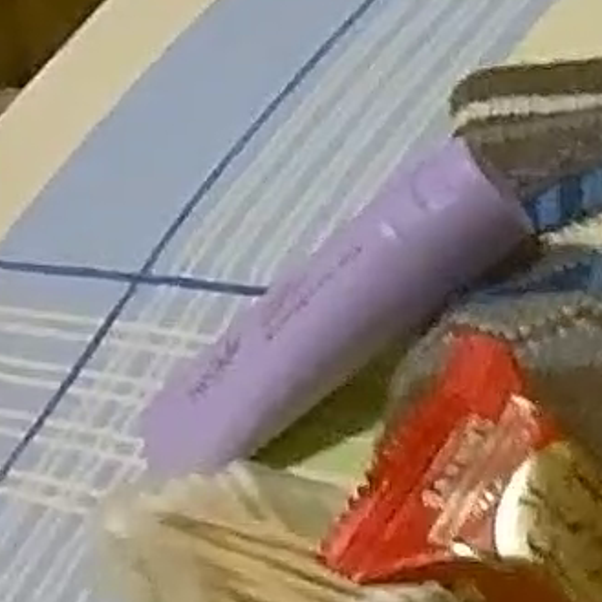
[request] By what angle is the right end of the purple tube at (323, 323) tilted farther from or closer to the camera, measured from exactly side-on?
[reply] 16° closer to the camera.
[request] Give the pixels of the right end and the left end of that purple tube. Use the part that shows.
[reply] (494, 175) and (156, 475)
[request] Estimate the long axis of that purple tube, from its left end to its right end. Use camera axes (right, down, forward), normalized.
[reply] x=0.72, y=-0.64, z=-0.27
